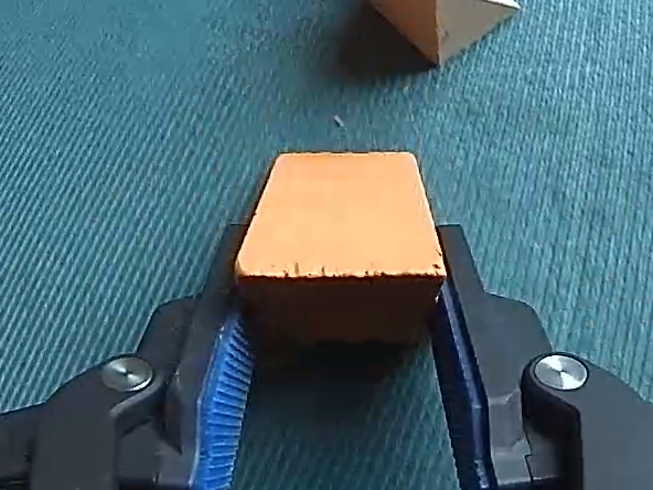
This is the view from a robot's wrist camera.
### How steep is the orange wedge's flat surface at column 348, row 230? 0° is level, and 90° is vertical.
35 degrees

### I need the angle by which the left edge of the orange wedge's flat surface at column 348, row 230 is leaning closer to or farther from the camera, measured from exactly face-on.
farther by 6 degrees

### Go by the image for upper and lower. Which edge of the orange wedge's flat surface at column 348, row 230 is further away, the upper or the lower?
upper

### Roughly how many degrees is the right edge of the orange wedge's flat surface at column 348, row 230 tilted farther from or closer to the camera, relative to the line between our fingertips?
closer by 3 degrees

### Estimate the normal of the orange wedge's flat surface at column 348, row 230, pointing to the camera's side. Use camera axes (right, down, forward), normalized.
x=-0.07, y=-0.83, z=-0.56

